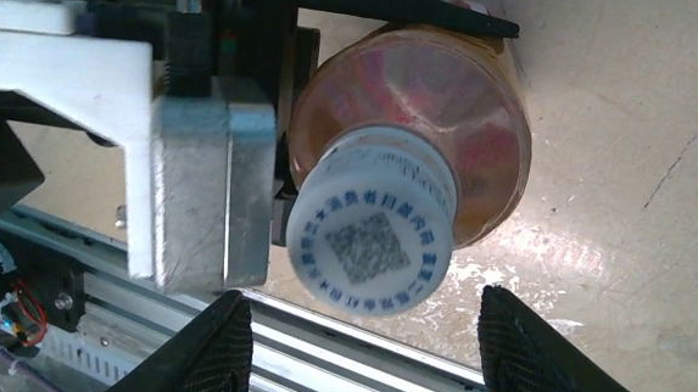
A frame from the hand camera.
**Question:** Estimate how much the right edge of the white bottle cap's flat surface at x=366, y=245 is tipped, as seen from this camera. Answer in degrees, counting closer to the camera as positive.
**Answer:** 4

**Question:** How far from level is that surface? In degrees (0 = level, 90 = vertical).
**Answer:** 17 degrees

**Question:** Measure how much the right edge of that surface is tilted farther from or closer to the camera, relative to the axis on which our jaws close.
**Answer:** 4 degrees closer

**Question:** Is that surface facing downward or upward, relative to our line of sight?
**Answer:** down

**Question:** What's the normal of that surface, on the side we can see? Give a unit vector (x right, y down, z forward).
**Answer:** x=-0.10, y=0.42, z=-0.90

